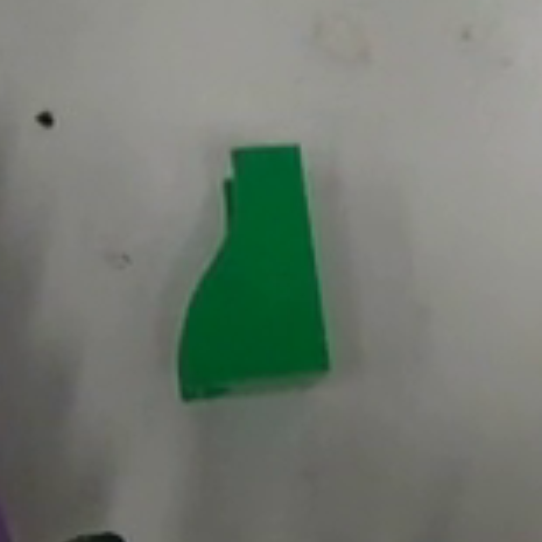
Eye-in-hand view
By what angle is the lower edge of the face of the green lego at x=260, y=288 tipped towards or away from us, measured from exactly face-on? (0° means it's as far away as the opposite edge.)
13° towards us
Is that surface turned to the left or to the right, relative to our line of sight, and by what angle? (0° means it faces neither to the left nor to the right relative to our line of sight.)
5° to the right
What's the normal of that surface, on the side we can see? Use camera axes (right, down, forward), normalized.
[0.10, -0.23, -0.97]
